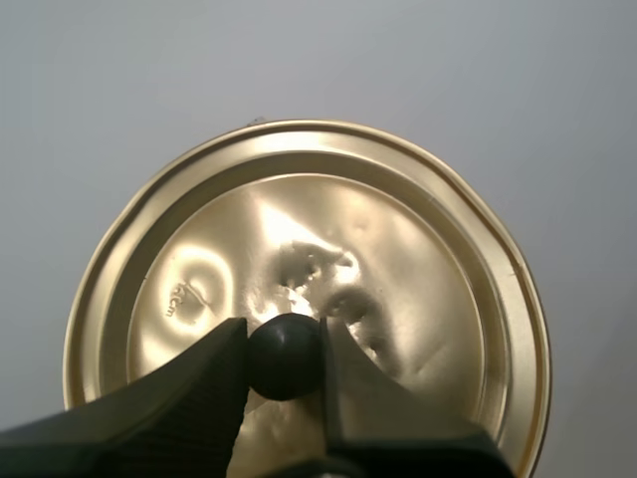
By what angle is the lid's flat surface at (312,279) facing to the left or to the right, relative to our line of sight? left by 7°
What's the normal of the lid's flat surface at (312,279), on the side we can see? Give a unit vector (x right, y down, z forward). [-0.11, -0.06, -0.99]
